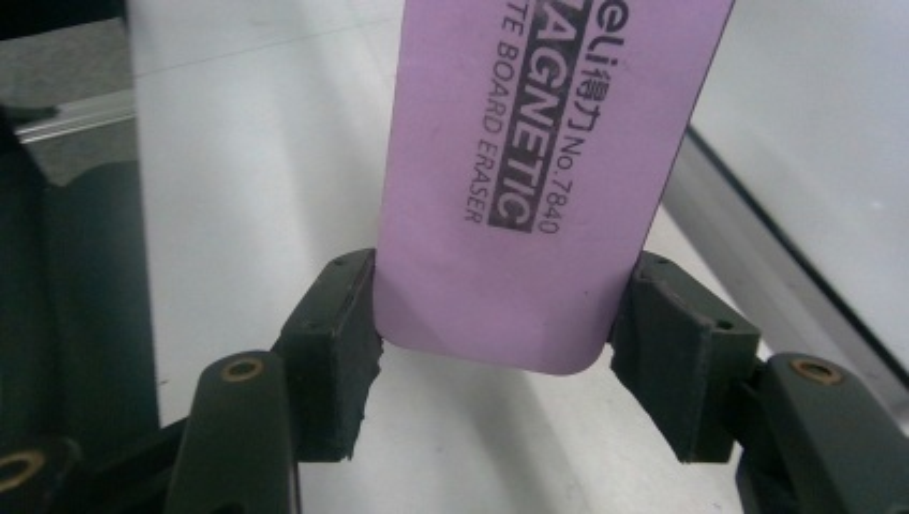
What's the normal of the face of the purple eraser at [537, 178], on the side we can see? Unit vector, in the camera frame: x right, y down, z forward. [-0.07, 0.37, -0.93]
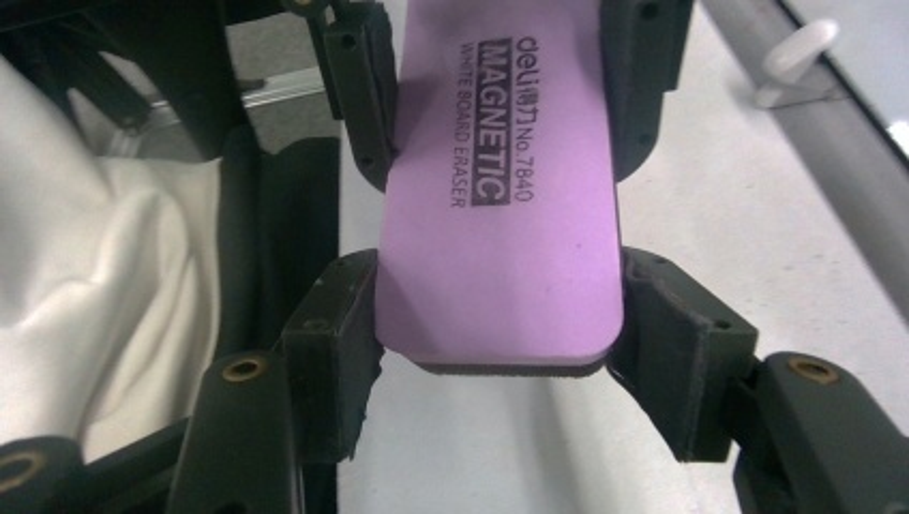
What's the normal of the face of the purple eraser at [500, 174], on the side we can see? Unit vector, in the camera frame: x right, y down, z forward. [-0.19, -0.33, -0.92]
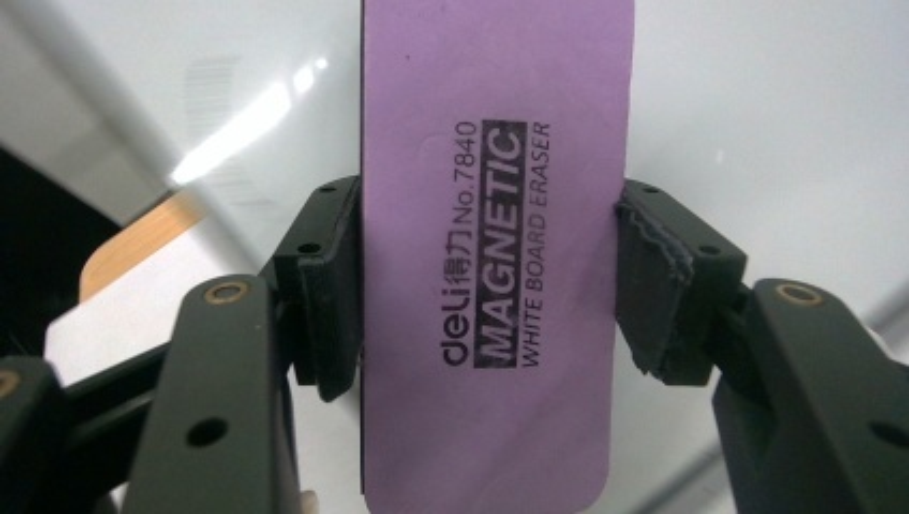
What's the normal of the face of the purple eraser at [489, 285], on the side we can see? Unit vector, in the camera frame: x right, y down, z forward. [0.12, 0.10, -0.99]
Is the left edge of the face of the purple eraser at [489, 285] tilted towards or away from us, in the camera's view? towards
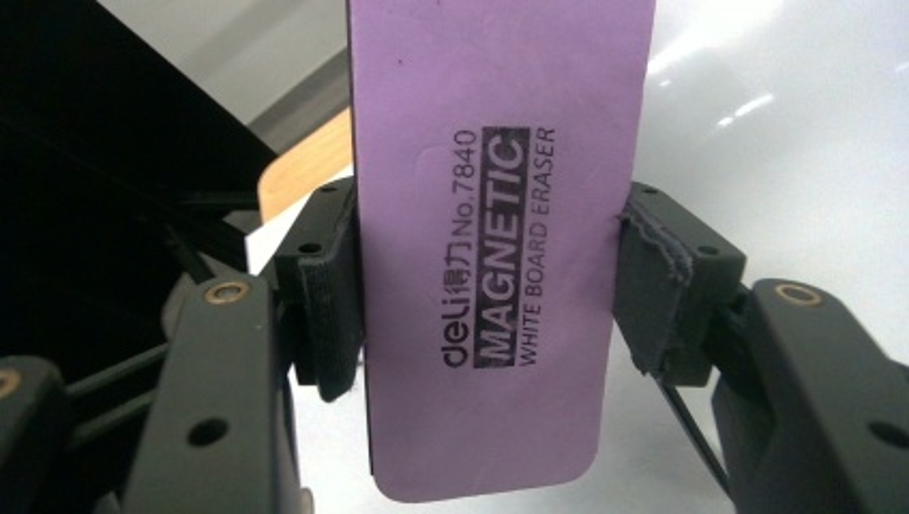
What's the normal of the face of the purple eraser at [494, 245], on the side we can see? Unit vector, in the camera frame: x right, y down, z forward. [0.10, 0.25, -0.96]
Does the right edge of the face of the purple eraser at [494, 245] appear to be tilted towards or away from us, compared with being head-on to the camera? away
